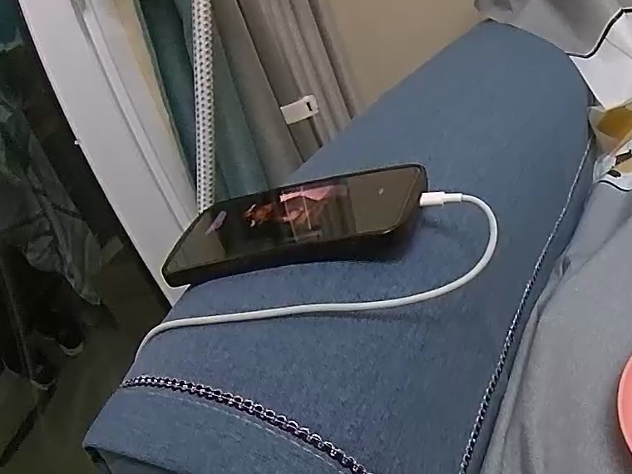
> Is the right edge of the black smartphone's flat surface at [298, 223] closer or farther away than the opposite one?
closer
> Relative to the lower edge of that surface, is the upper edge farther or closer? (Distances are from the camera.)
farther
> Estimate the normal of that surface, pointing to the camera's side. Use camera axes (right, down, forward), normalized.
x=-0.34, y=-0.80, z=-0.50
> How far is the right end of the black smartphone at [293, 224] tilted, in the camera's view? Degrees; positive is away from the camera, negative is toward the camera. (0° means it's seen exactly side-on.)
-22
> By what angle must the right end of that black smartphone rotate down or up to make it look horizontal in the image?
turn it down by 15°
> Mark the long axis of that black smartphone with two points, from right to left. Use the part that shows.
[429, 193] and [161, 265]
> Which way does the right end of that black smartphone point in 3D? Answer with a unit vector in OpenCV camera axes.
x=0.92, y=-0.19, z=-0.33
